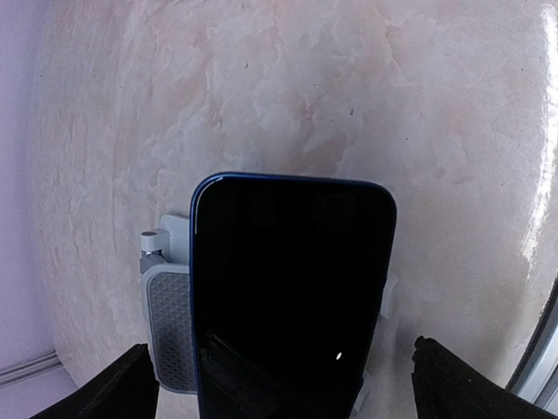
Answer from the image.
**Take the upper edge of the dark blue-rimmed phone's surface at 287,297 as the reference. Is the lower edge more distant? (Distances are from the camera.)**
Yep

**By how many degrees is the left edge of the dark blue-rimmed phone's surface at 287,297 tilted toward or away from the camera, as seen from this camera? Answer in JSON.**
{"direction": "toward", "degrees": 8}

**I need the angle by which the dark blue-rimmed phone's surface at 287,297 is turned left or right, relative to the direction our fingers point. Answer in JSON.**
{"direction": "right", "degrees": 6}

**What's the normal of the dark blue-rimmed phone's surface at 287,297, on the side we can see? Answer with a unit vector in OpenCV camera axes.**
x=0.09, y=0.15, z=-0.98

